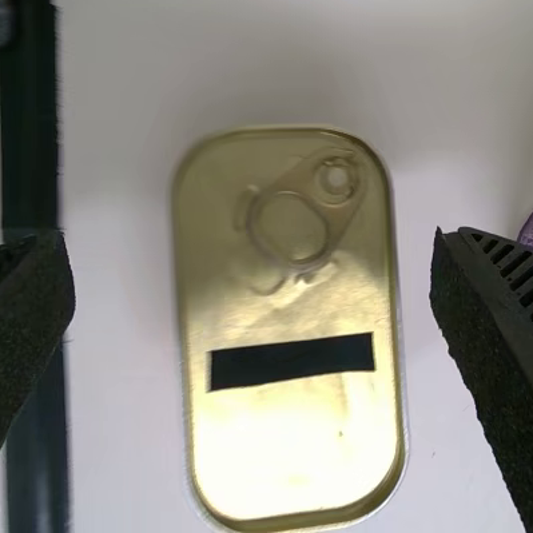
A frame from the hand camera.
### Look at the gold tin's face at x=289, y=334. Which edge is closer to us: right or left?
left

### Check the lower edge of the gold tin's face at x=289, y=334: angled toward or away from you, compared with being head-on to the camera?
away

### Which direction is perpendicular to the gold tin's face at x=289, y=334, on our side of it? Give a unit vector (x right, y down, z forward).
[0.10, 0.09, -0.99]

